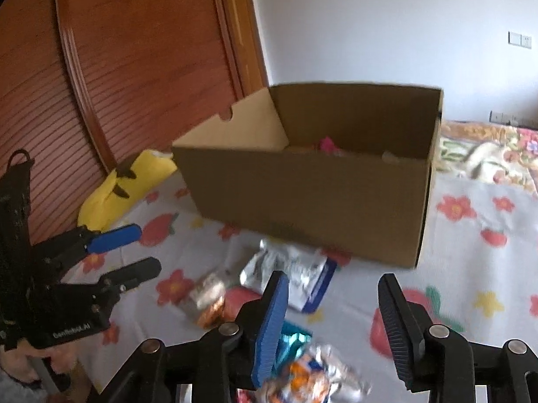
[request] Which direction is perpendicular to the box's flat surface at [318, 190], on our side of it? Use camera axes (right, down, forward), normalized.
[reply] [-0.52, 0.63, -0.58]
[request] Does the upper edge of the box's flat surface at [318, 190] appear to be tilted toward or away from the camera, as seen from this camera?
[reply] toward the camera
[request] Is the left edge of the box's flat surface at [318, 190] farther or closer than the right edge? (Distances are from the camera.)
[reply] farther
